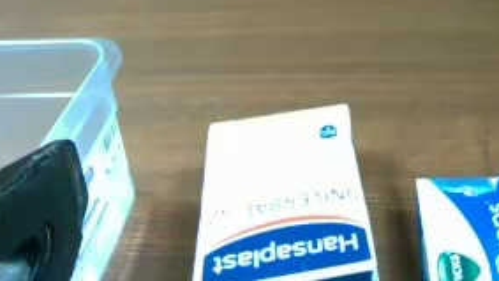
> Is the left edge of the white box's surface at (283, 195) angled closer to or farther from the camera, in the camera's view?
Farther from the camera
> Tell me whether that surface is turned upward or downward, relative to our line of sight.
Upward
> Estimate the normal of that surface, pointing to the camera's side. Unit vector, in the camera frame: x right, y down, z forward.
x=-0.18, y=-0.72, z=-0.67
